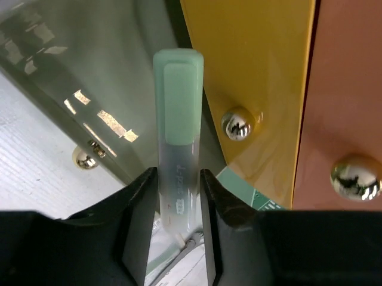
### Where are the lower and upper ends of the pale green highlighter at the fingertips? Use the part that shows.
(177,239) and (178,48)

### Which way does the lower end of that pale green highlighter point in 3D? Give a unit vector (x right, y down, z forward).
[-0.03, 0.87, 0.50]

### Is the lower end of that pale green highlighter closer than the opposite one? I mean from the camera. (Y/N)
N

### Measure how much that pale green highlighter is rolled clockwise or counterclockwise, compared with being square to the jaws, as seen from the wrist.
CW by 2°

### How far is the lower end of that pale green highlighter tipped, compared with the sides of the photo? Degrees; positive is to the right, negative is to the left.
0

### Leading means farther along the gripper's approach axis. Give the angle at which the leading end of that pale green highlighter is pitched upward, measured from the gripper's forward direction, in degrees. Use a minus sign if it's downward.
70

